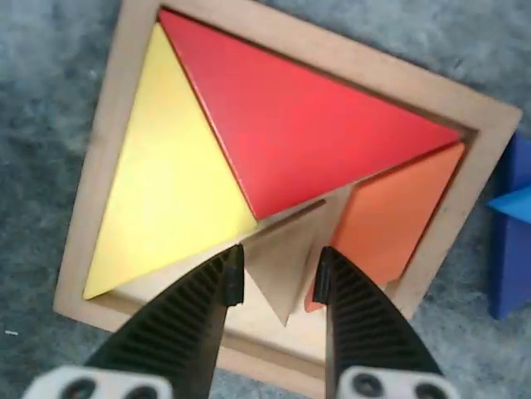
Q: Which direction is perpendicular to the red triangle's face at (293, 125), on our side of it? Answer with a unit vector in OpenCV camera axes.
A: x=-0.06, y=0.26, z=-0.96
